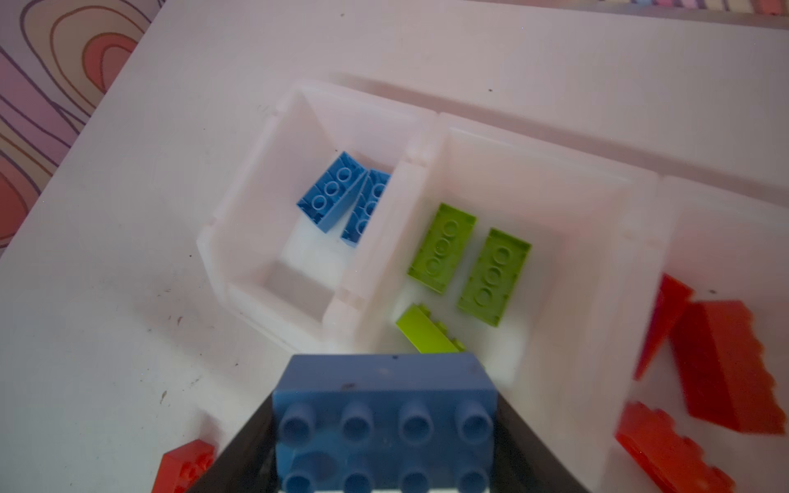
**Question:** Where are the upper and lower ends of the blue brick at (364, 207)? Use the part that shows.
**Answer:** (380, 169) and (348, 244)

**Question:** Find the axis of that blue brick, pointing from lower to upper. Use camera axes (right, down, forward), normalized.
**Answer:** (0.38, -0.90, 0.21)

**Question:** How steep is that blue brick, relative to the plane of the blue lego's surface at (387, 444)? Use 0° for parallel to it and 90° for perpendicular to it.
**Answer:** 12 deg

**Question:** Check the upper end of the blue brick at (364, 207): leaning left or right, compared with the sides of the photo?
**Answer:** right

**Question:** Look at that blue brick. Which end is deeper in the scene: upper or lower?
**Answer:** upper

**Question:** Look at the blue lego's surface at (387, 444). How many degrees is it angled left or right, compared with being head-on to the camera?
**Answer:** right by 3 deg

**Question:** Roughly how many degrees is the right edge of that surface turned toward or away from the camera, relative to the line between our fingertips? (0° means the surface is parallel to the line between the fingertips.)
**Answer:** away by 1 deg

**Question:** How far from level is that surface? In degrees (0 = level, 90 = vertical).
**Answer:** 23 deg

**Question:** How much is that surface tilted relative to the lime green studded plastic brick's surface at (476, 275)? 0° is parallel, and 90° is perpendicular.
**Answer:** 24 deg

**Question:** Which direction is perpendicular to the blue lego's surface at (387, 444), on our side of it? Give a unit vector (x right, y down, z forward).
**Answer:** (0.08, 0.04, -1.00)

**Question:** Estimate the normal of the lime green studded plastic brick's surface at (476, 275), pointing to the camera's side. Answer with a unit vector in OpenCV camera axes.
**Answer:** (-0.19, -0.28, -0.94)

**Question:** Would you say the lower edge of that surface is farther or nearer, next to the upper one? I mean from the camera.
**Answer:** nearer

